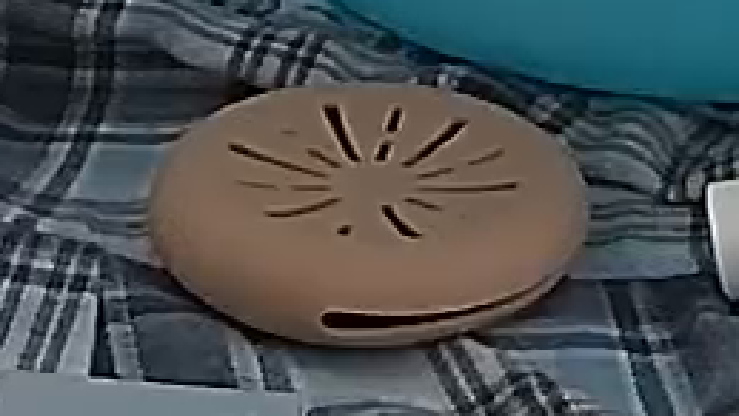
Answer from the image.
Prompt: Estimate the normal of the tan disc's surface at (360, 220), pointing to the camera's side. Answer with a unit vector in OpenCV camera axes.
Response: (0.07, -0.84, -0.53)

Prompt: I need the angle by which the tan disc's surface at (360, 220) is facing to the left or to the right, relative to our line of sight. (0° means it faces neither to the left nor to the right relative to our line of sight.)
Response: 7° right

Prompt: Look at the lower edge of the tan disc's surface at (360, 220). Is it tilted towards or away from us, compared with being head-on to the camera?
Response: towards

